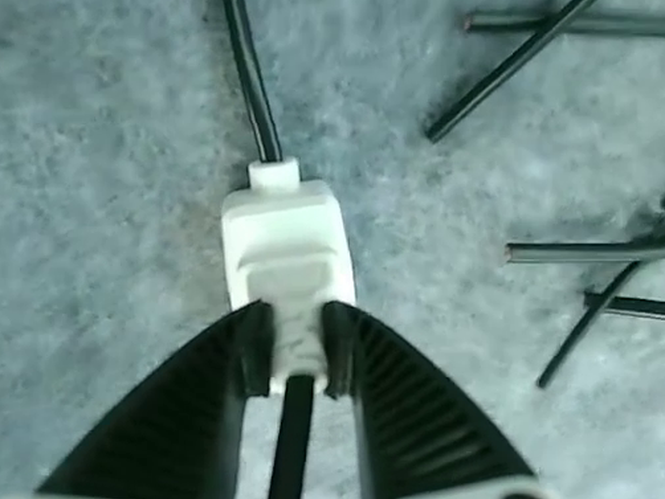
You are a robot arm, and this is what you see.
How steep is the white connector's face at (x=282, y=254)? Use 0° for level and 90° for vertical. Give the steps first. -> Normal (right, down, forward): x=0.00, y=0.38, z=-0.93
Up: x=0.02, y=0.46, z=-0.89
Result: 5 degrees
